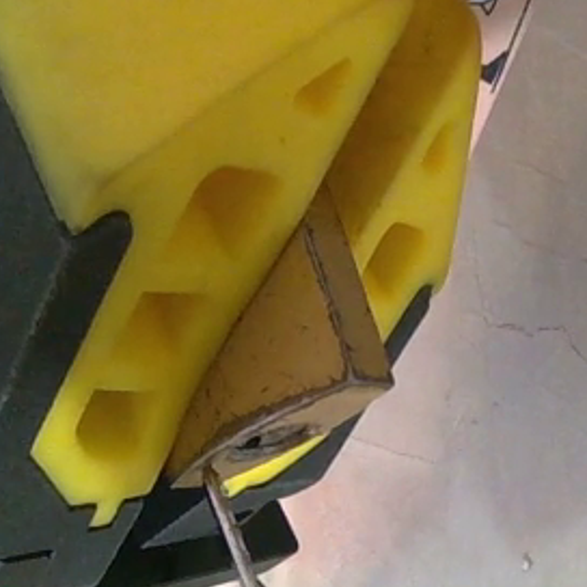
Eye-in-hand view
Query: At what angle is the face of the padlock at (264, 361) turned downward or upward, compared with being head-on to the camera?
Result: 2° up.
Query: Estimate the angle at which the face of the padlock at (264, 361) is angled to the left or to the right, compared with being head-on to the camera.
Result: 33° left.
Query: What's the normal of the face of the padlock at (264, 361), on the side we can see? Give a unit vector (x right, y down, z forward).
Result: (-0.52, -0.10, -0.85)
